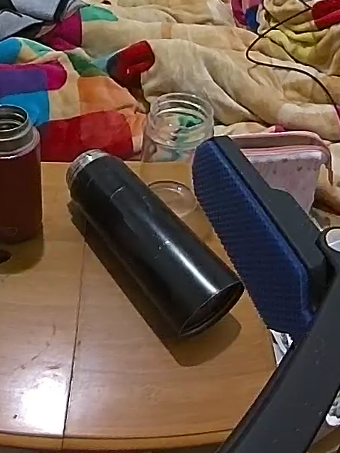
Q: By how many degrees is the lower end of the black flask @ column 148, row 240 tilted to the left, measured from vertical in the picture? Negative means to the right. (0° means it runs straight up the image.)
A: -39
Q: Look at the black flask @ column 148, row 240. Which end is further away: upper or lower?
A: upper
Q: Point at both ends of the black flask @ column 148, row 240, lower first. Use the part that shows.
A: column 215, row 322 and column 79, row 155
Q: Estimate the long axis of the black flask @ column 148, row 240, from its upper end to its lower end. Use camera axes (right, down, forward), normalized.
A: x=0.57, y=0.65, z=-0.49
